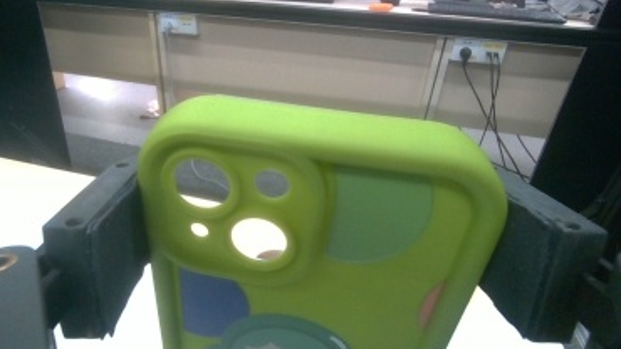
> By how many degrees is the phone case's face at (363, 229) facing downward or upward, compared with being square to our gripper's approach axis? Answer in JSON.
{"direction": "down", "degrees": 4}
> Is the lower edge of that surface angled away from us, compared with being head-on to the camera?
Yes.
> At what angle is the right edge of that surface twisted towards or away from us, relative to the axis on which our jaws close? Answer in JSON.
{"direction": "towards", "degrees": 8}
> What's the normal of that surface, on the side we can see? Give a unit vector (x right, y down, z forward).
[-0.02, 0.44, -0.90]
